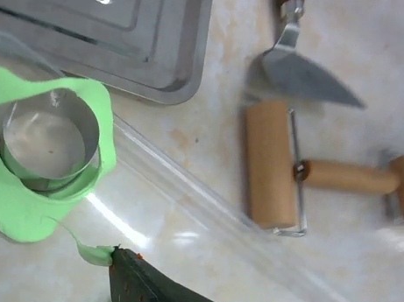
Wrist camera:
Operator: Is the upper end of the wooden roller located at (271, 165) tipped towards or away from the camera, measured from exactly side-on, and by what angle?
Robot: Away from the camera by 18°
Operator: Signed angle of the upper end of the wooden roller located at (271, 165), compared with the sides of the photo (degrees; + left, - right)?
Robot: 3
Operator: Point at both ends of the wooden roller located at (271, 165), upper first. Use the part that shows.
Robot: (267, 101) and (274, 228)
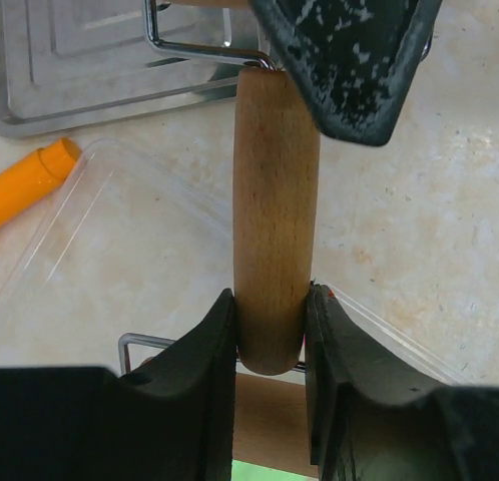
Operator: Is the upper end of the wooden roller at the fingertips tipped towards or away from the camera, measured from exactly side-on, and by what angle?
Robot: Towards the camera by 22°
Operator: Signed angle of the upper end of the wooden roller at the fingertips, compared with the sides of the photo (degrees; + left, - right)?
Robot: -1
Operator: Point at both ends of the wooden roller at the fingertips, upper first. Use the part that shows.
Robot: (275, 68) and (270, 374)
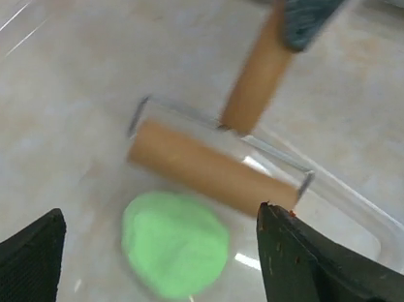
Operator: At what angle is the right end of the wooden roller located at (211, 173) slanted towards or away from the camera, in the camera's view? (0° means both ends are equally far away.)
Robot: 0°
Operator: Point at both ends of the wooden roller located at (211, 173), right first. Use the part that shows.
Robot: (293, 210) and (133, 138)
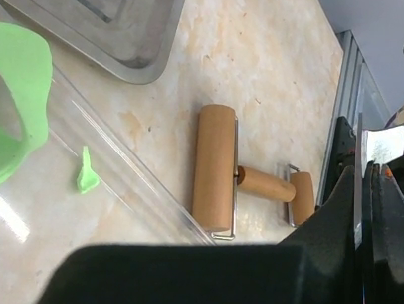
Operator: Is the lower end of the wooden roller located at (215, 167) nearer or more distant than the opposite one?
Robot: Nearer
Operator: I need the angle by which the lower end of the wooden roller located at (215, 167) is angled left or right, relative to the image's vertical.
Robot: Left by 2°
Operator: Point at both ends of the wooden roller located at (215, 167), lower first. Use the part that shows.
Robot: (213, 232) and (218, 104)
